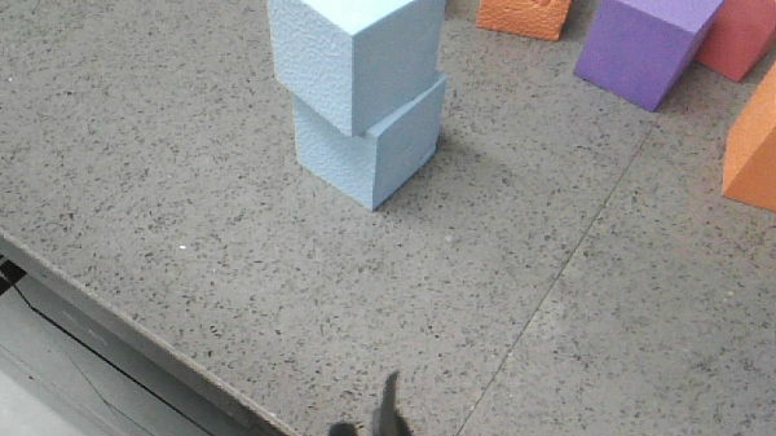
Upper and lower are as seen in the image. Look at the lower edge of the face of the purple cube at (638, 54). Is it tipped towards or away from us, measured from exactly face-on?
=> away from us
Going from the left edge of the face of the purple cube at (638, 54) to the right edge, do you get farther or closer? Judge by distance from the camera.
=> closer
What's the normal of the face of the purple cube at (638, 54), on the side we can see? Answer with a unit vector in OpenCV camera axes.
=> (-0.59, 0.61, -0.53)
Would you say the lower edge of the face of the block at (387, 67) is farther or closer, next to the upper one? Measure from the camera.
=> farther
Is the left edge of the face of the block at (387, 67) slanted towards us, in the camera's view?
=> yes
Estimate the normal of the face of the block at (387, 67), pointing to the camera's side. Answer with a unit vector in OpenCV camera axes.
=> (0.70, 0.58, -0.42)
